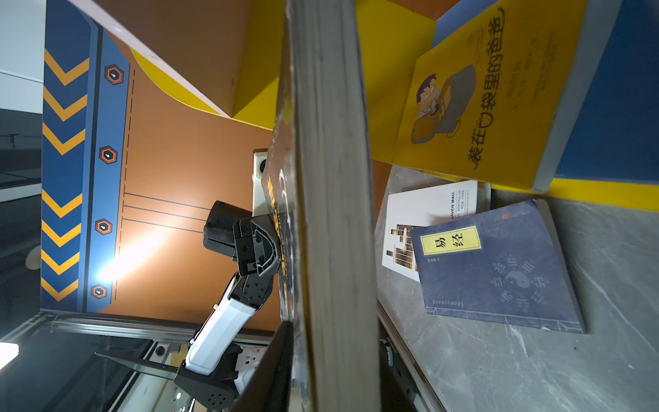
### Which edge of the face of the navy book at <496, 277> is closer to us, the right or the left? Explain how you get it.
Normal (right, down, forward): x=-0.88, y=-0.07, z=-0.46
Result: Right

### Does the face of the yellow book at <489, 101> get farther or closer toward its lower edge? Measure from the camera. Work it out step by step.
Normal (right, down, forward): x=-0.97, y=-0.13, z=-0.22
Result: Closer

